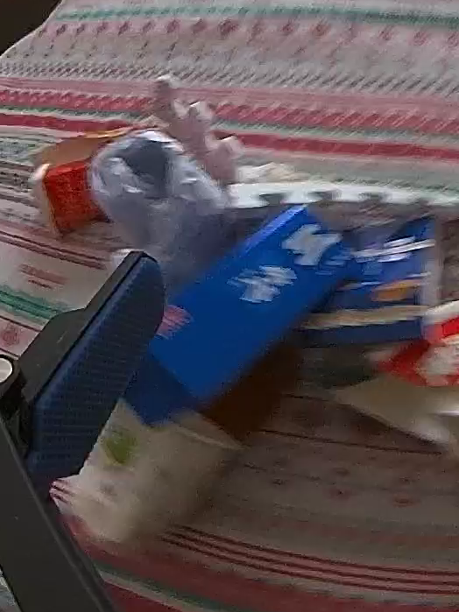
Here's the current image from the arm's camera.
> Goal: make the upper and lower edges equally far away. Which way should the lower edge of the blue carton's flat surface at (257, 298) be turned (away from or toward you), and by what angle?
turn it away from me by 26°
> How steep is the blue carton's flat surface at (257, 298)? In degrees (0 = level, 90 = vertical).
22°
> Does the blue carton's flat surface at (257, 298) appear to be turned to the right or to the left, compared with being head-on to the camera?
right
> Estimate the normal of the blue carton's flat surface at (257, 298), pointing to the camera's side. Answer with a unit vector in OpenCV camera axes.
x=0.12, y=-0.42, z=-0.90
